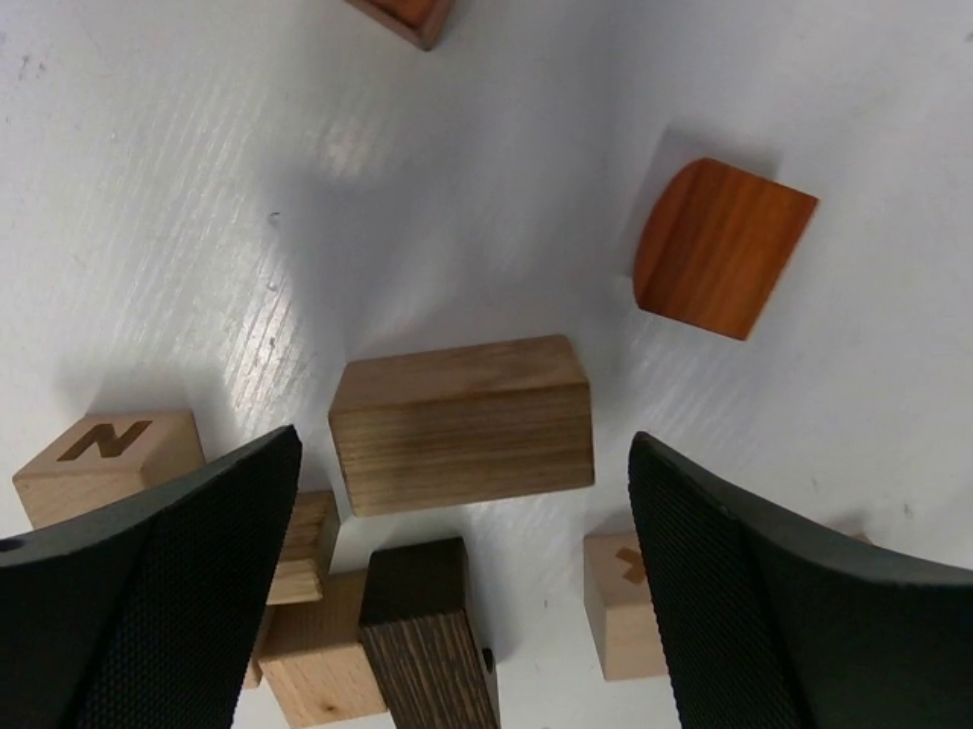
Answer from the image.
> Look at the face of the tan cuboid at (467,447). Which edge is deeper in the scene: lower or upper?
The lower edge
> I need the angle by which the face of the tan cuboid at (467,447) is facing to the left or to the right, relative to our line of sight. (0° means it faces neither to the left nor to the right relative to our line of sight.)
1° to the right
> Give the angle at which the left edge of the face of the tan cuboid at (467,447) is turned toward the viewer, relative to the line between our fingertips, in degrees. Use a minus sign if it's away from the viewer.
3
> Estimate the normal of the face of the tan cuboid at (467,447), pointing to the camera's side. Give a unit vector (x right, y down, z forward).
x=0.05, y=0.39, z=-0.92
